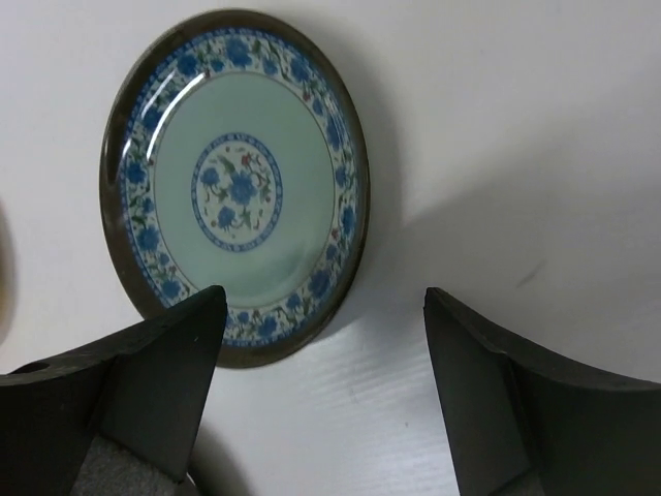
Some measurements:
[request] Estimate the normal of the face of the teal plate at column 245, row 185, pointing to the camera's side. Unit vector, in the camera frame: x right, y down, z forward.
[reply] [-0.46, 0.11, -0.88]
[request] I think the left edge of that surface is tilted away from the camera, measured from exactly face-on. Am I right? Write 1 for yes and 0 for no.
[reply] 1
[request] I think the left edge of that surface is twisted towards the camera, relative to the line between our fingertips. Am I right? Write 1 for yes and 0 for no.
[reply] 0
